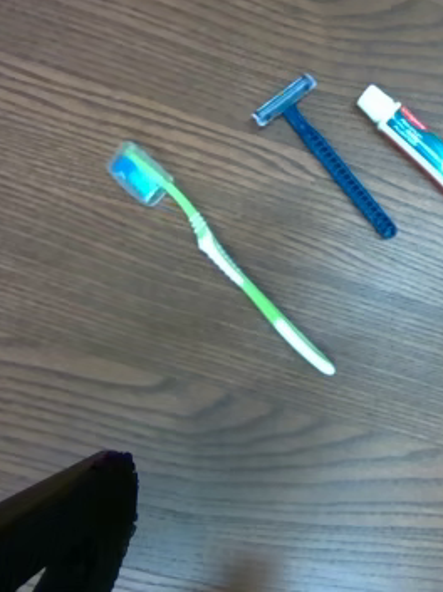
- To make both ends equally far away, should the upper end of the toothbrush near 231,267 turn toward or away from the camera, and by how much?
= turn it 6 degrees toward the camera
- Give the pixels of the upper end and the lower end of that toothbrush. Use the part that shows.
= 121,144 and 329,376
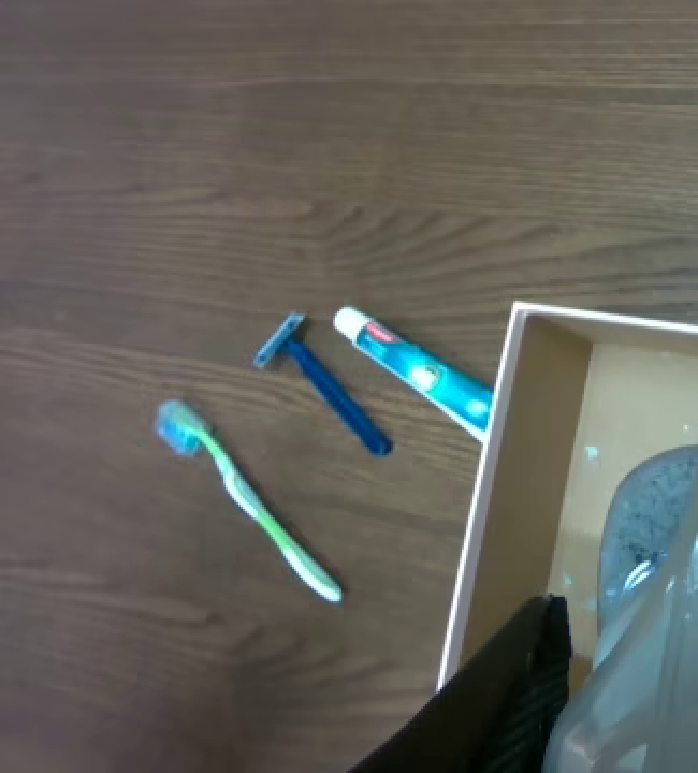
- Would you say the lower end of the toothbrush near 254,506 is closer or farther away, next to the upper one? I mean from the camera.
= closer
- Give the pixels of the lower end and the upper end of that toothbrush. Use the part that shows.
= 336,603 and 166,402
